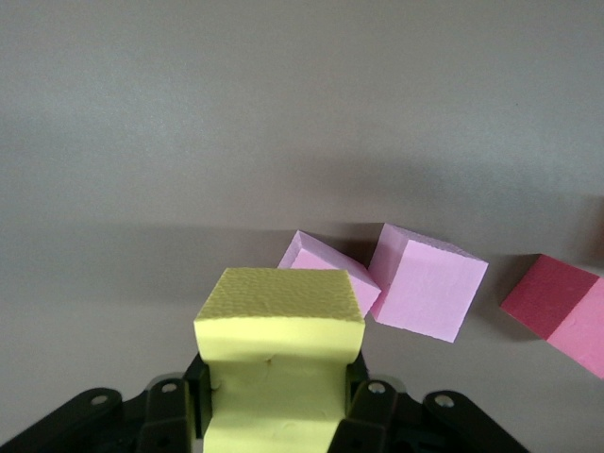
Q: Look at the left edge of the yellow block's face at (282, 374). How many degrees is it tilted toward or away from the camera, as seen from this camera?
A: 4° away from the camera.
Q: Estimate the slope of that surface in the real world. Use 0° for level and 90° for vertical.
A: 3°.
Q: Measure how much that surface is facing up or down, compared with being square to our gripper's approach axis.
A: 7° down.
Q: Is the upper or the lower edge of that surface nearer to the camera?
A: The upper edge.
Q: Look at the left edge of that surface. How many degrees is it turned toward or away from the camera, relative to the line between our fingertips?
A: 0°.
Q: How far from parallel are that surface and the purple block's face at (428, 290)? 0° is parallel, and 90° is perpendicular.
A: 3°.
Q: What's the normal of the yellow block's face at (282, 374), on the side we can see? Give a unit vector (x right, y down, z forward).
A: (-0.01, 0.19, -0.98)
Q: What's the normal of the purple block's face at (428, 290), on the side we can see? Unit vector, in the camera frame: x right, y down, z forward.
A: (0.04, 0.19, -0.98)
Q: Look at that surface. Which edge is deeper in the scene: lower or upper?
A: The lower edge.
